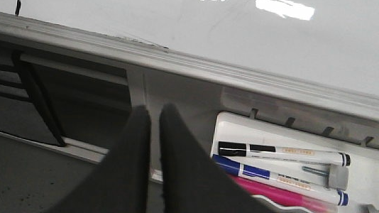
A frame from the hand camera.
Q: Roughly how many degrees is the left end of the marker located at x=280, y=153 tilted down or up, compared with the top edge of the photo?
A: 6° up
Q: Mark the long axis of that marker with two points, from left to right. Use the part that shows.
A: x=218, y=147 and x=350, y=160
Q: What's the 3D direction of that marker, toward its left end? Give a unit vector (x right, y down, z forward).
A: (-1.00, -0.07, -0.01)
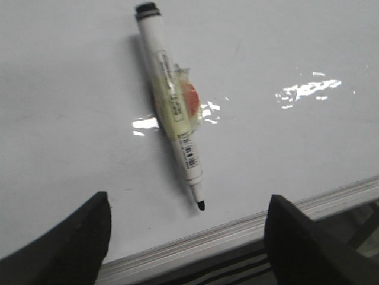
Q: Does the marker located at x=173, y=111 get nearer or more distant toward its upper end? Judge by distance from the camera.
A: nearer
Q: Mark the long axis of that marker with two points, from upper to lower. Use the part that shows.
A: x=142, y=4 and x=201, y=210
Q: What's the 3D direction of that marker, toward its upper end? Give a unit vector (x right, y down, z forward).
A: (-0.26, -0.93, -0.26)
